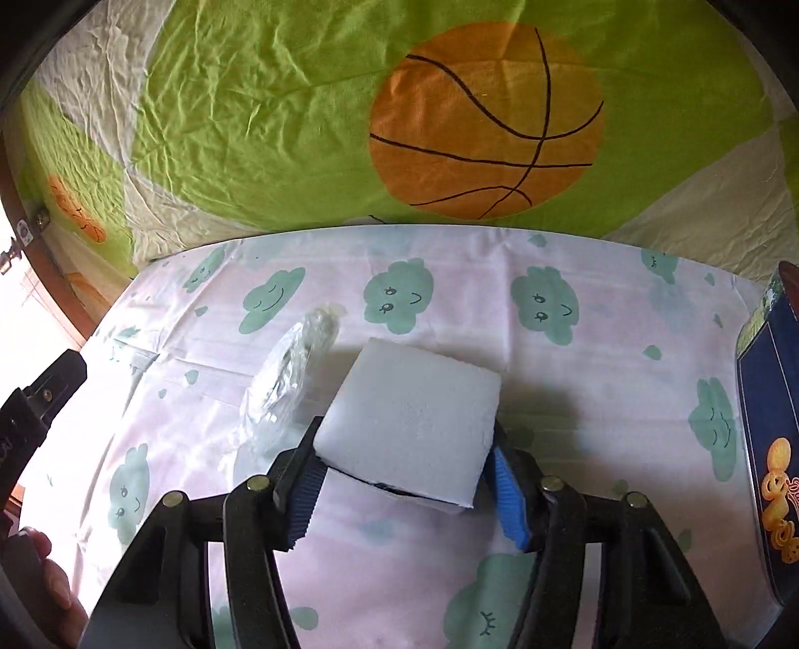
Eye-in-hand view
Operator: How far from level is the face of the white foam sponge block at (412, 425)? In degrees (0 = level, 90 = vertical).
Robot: 9 degrees
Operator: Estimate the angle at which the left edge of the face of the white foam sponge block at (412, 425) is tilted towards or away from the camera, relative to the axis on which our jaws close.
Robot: 1 degree towards the camera
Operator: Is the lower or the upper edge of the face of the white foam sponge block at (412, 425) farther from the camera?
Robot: the upper edge
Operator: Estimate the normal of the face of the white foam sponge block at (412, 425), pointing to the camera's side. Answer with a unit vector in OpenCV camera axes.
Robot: (0.01, -0.64, -0.77)
